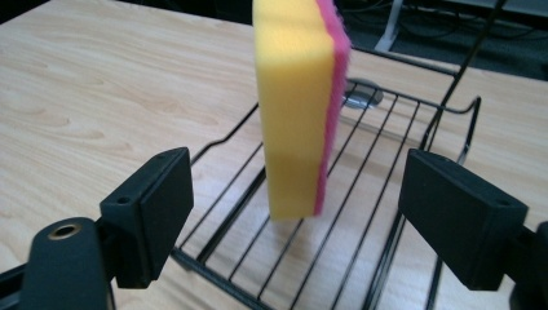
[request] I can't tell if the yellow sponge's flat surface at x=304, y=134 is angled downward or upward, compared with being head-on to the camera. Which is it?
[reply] Down
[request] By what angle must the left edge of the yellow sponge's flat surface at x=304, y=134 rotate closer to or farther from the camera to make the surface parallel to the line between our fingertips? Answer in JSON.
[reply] {"turn": "none", "degrees": 0}
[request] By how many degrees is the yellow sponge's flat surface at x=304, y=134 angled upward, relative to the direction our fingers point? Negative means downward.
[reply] -32
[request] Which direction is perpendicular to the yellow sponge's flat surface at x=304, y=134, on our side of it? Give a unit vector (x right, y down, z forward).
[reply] x=0.00, y=0.76, z=-0.65
